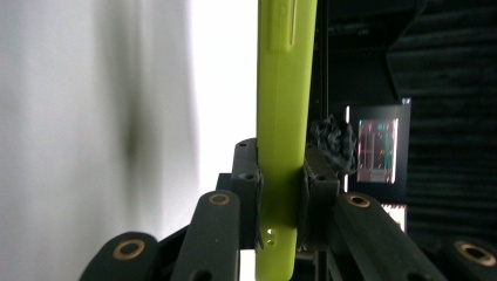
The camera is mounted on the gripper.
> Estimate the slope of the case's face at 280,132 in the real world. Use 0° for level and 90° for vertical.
75°
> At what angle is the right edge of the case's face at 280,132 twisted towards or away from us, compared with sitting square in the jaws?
Towards by 2°
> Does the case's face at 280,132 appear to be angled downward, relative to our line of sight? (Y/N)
Y
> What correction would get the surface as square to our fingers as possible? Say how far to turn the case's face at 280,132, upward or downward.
Turn it down by 2°
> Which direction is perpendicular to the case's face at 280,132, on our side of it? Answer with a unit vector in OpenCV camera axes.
x=-0.04, y=0.28, z=-0.96
